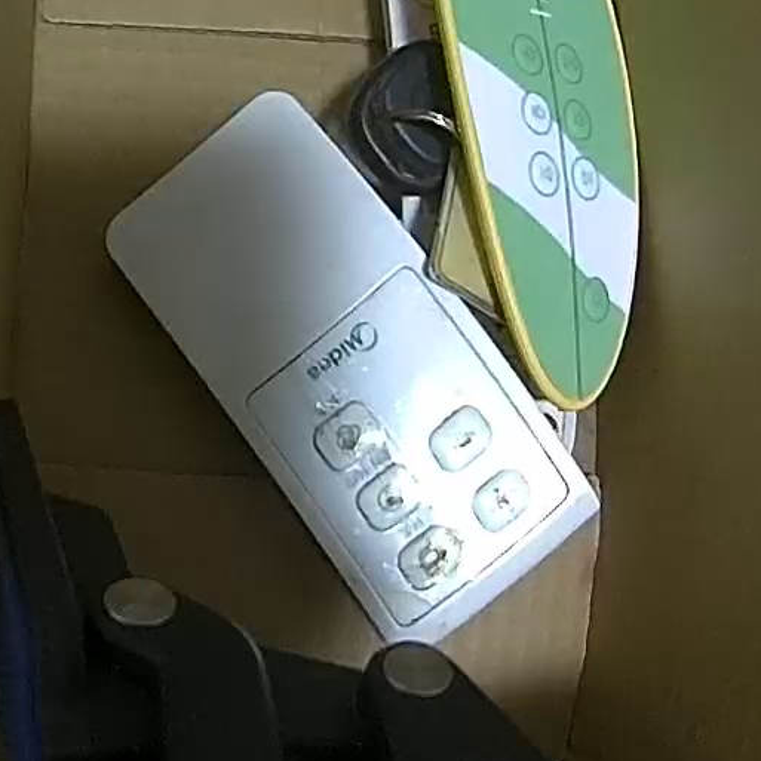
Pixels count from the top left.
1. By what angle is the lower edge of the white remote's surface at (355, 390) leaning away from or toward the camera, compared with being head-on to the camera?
away by 1°
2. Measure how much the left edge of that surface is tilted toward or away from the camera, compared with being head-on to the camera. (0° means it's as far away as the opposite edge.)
toward by 4°
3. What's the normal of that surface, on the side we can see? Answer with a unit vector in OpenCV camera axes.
[0.09, 0.00, -1.00]
